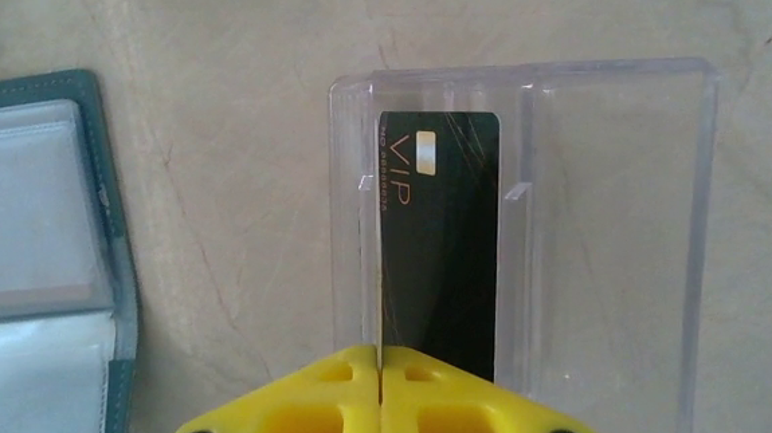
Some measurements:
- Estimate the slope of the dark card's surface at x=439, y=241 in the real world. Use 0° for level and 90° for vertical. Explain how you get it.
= Normal (right, down, forward): x=-0.03, y=0.17, z=-0.99
Up: x=-0.10, y=0.20, z=-0.97
Result: 4 degrees
